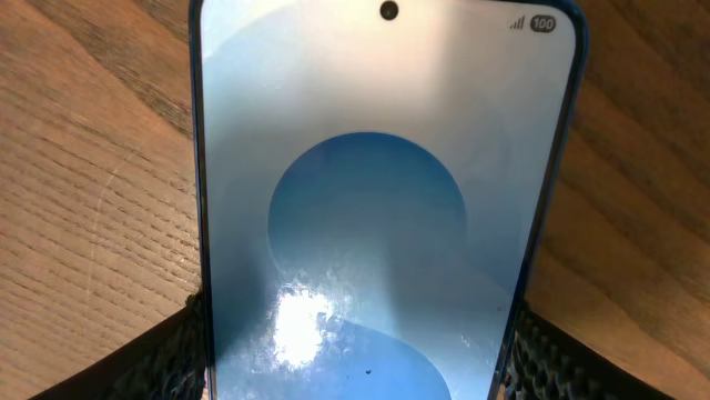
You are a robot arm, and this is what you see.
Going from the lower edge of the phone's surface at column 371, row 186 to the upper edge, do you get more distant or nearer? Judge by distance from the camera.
Nearer.
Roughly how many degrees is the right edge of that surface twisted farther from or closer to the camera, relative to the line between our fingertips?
Closer to the camera by 2°.
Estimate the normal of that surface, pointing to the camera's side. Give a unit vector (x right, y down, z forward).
[-0.04, 0.29, -0.96]
